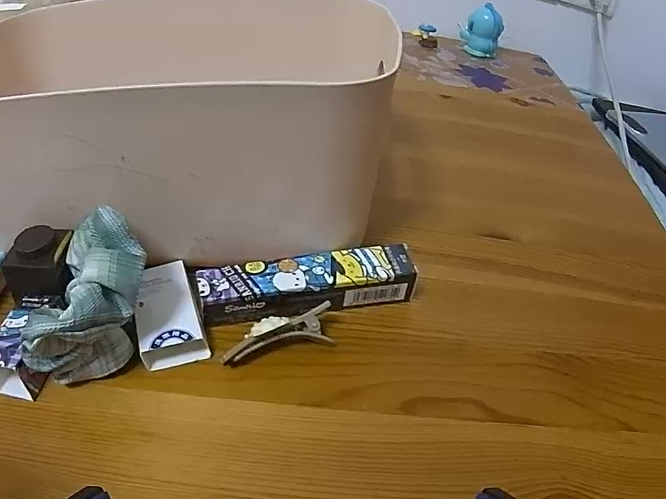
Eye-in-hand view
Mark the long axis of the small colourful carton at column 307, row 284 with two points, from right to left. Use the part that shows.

column 416, row 268 and column 198, row 301

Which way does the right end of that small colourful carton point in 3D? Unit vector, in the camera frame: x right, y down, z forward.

x=0.96, y=-0.13, z=0.26

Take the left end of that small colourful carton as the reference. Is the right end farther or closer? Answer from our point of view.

farther

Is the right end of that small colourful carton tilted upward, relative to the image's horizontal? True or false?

true

